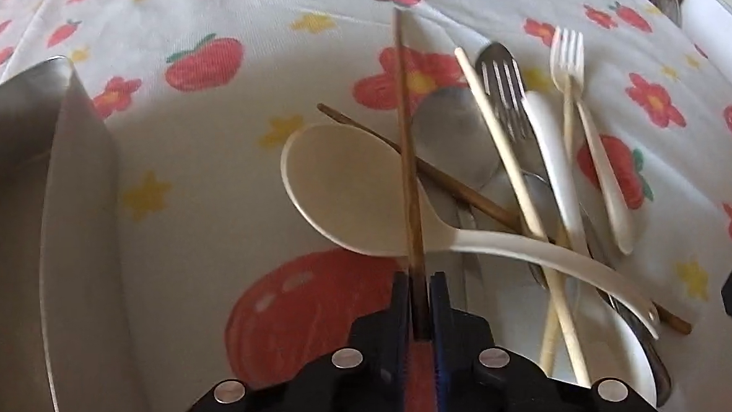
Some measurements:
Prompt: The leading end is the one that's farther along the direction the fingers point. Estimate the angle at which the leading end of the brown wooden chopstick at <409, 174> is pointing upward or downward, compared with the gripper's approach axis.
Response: 35° upward

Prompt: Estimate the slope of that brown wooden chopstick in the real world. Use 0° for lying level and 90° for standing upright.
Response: 8°

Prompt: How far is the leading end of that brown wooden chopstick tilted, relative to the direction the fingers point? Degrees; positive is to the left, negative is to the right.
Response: 5

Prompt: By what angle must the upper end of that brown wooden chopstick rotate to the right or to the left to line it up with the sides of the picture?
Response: Turn it 5° to the right

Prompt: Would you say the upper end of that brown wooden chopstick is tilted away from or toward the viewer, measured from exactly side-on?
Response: Away from the viewer

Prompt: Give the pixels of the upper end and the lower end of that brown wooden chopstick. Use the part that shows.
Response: <395, 8> and <423, 340>

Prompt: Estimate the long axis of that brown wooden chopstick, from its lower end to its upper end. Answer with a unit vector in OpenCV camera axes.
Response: [0.01, -0.79, 0.61]

